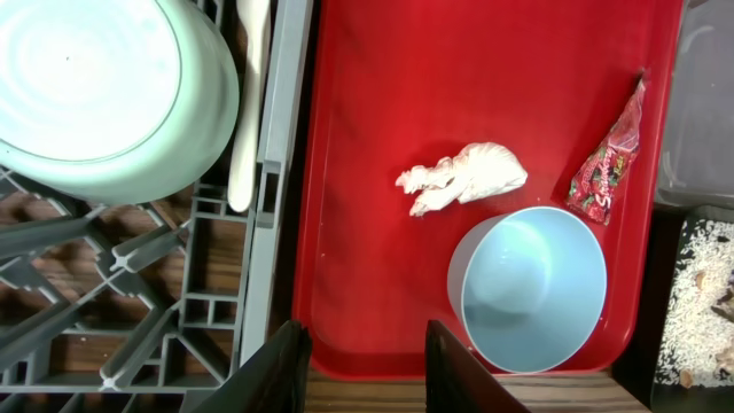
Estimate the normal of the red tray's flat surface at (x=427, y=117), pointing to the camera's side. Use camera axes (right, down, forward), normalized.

x=0.24, y=0.07, z=-0.97

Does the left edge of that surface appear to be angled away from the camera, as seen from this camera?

no

